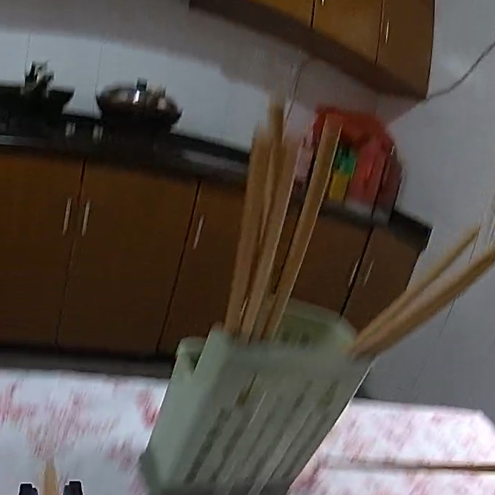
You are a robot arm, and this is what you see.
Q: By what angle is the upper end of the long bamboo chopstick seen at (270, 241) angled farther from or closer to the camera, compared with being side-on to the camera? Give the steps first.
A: Ends: upper (290, 143); lower (244, 339)
Axis, lower to upper (right, down, forward): x=0.17, y=-0.75, z=-0.64
Result: 41 degrees closer
